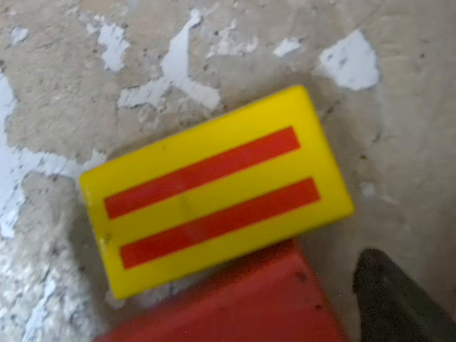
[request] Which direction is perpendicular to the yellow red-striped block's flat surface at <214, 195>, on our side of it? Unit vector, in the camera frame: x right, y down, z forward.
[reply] x=-0.06, y=0.19, z=-0.98
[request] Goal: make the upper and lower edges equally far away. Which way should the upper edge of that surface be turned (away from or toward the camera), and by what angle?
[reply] turn it 14 degrees away from the camera
